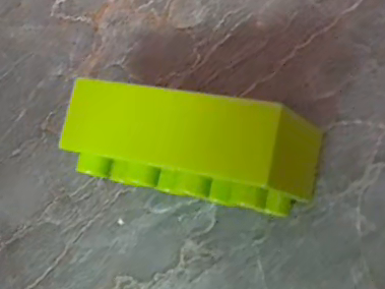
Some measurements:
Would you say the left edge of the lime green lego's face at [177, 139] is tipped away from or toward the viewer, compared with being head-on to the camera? away
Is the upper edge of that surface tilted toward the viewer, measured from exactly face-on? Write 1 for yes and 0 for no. 0
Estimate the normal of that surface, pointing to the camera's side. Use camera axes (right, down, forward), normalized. x=-0.49, y=-0.19, z=-0.85
